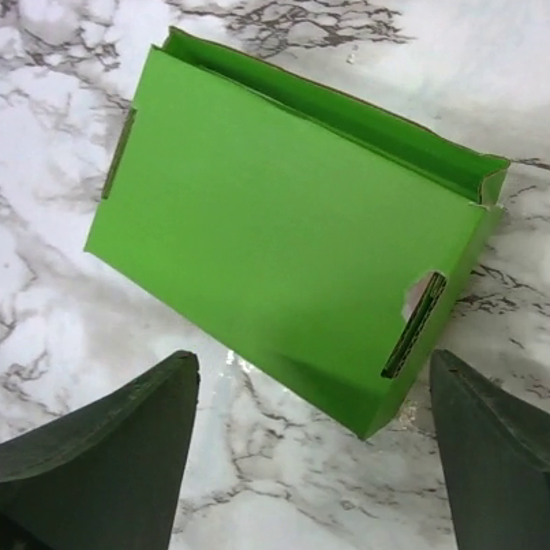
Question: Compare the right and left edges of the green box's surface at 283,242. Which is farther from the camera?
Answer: Left.

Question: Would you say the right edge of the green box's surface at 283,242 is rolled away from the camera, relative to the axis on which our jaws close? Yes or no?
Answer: No.

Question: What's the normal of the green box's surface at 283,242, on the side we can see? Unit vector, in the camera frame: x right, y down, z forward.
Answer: (-0.49, 0.04, -0.87)

